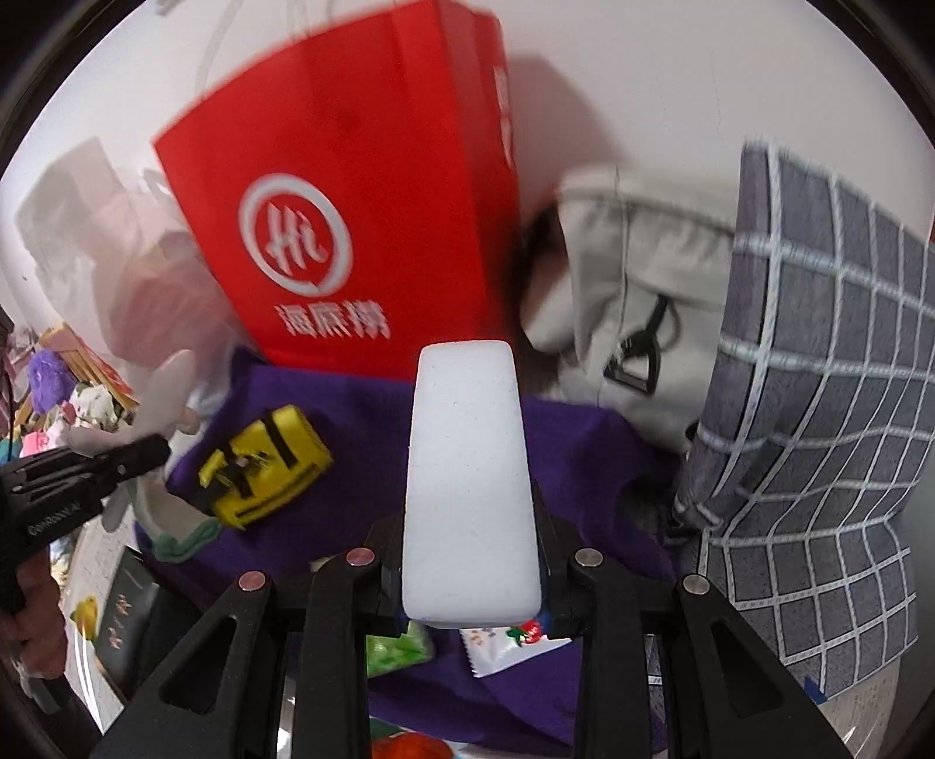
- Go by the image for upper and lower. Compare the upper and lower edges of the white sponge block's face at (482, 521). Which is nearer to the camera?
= lower
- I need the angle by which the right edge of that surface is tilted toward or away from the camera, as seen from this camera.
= 5° toward
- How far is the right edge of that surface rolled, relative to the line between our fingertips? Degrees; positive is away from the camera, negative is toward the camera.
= -6
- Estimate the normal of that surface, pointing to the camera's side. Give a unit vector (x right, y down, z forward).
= x=-0.11, y=-0.66, z=-0.75
